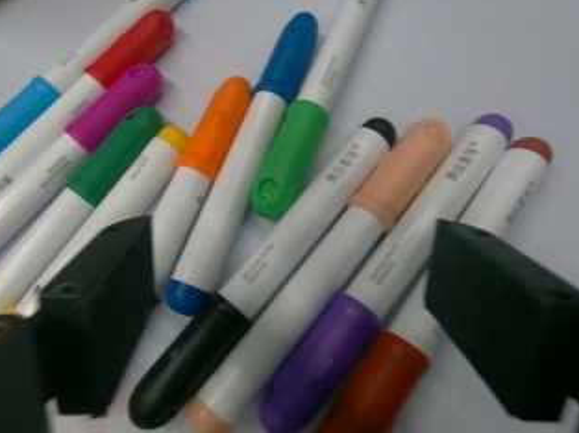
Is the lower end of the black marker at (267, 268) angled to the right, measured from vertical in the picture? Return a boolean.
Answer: false
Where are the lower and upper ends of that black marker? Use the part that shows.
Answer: (137, 426) and (387, 121)
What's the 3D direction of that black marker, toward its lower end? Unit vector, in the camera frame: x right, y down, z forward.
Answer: [-0.62, 0.75, -0.23]
